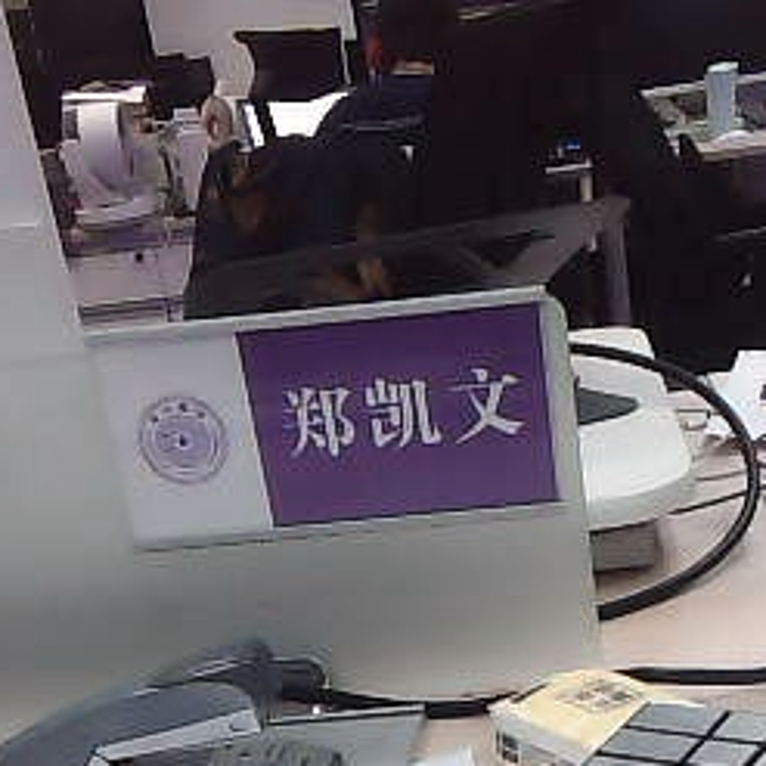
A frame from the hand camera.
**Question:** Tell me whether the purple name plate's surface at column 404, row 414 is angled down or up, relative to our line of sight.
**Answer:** down

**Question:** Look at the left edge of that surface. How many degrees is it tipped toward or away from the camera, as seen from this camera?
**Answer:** 6 deg away from the camera

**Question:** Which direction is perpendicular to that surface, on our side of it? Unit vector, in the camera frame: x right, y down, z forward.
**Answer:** [-0.11, 0.24, -0.96]

